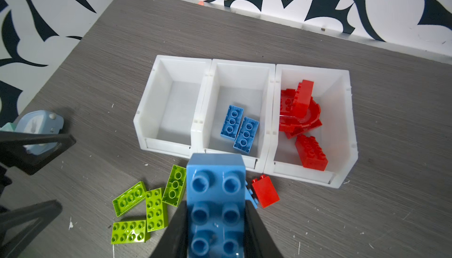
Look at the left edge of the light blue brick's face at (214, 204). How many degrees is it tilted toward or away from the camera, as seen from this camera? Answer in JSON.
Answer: {"direction": "none", "degrees": 0}
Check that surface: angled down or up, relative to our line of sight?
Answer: Down.
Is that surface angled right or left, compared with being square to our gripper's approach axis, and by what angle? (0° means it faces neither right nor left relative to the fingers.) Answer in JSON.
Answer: {"direction": "none", "degrees": 0}
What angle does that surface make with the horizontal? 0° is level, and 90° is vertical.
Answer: 26 deg.
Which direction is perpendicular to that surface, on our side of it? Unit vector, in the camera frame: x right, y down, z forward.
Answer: (0.07, 0.13, -0.99)
